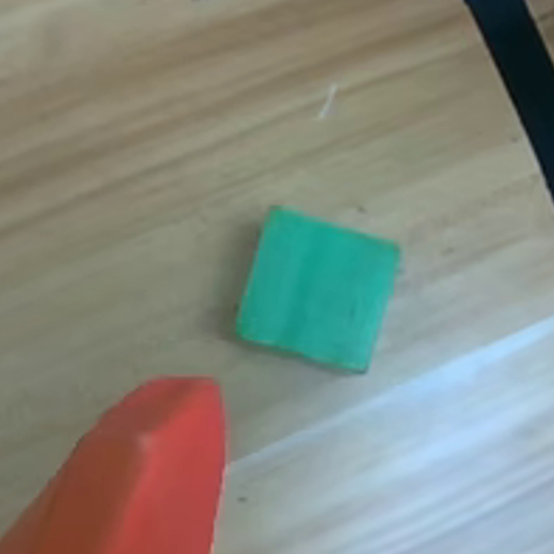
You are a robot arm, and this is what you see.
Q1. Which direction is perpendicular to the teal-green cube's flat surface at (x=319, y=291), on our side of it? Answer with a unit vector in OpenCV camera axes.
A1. x=0.04, y=-0.12, z=-0.99

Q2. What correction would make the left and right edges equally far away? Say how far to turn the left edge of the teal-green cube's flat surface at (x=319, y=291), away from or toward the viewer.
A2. turn it 5° away from the viewer

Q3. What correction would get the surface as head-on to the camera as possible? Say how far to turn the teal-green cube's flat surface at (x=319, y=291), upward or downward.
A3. turn it 6° down

